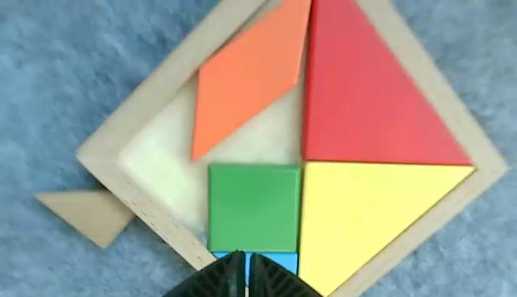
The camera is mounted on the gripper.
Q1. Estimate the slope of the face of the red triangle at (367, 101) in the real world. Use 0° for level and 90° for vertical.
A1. 2 degrees

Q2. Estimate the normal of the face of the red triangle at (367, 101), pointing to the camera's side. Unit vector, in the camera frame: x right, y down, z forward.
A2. [0.02, 0.13, -0.99]

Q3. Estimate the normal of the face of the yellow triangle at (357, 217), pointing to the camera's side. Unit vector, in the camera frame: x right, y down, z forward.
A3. [0.03, 0.12, -0.99]

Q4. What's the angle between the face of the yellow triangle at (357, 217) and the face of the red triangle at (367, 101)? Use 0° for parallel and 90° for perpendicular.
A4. 0 degrees

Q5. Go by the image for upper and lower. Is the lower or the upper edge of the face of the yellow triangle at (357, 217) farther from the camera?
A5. The lower edge

